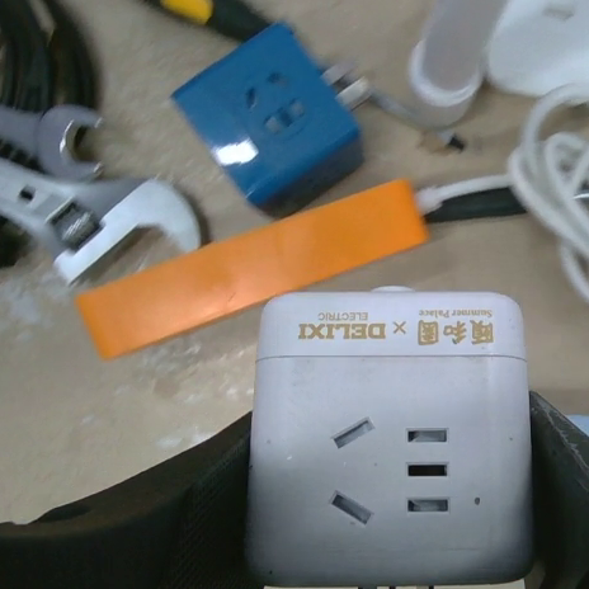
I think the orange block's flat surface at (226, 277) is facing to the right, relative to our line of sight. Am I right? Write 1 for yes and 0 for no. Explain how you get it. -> Normal (right, down, forward): [-0.16, 0.05, -0.99]
Result: 0
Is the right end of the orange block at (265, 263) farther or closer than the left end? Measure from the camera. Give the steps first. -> Ends: right (418, 203); left (90, 333)
Axis, left to right (right, down, forward): [0.91, -0.38, -0.16]
Result: closer
